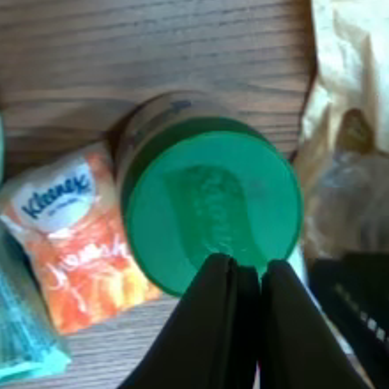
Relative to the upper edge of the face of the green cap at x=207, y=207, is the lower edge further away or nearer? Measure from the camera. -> further away
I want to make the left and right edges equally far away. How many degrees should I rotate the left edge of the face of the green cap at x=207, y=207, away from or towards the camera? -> turn it 12 degrees away from the camera
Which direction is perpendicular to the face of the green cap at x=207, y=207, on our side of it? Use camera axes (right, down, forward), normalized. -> x=0.17, y=0.33, z=-0.93
